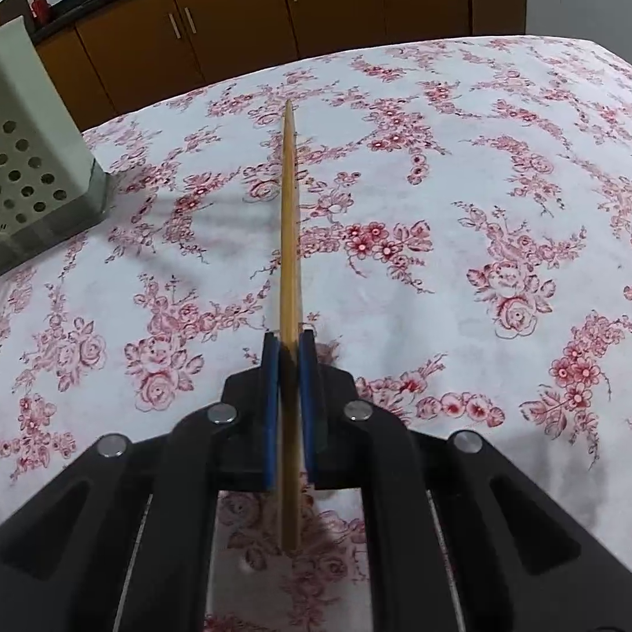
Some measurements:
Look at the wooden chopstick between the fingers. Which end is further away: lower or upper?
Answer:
upper
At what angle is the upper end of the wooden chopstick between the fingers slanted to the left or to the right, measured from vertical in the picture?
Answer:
0°
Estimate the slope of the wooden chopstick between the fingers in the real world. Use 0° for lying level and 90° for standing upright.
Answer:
3°
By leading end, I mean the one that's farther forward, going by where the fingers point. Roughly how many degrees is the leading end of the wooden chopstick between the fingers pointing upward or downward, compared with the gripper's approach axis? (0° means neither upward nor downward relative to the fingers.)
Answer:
34° up
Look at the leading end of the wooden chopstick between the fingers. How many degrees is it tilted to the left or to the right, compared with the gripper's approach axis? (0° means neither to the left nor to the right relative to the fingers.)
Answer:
0°
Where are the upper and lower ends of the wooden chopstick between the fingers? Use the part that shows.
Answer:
(289, 100) and (290, 550)
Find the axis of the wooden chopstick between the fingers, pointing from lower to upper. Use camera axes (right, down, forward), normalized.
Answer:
[-0.04, -0.85, 0.53]
